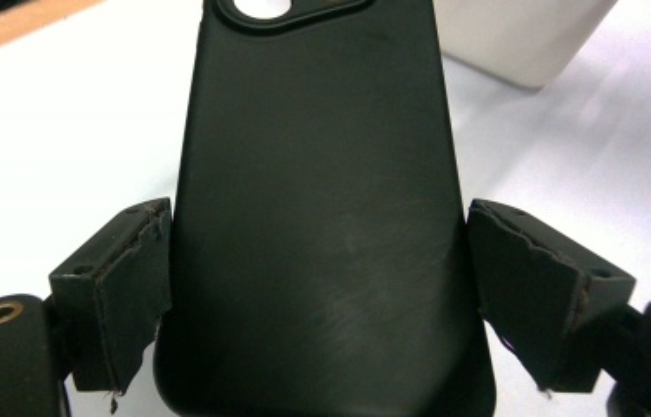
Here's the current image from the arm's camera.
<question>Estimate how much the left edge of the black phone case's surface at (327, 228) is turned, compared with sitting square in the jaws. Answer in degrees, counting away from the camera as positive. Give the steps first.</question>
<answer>Normal (right, down, forward): (0.04, -0.33, -0.94)
Line between the fingertips: (0.99, 0.00, 0.11)
Result: 4</answer>
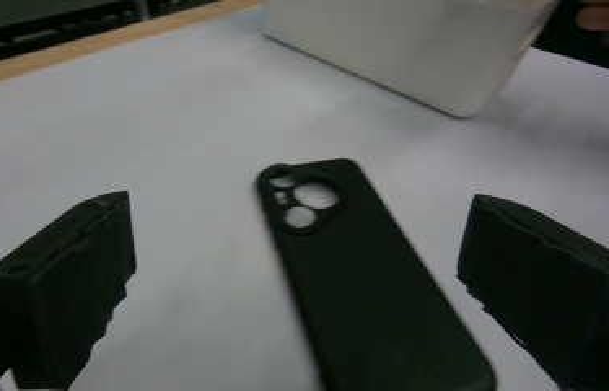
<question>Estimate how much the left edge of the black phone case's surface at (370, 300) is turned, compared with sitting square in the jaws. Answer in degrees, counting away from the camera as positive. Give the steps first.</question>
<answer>Normal (right, down, forward): (0.11, -0.70, -0.71)
Line between the fingertips: (0.99, 0.00, 0.11)
Result: -2</answer>
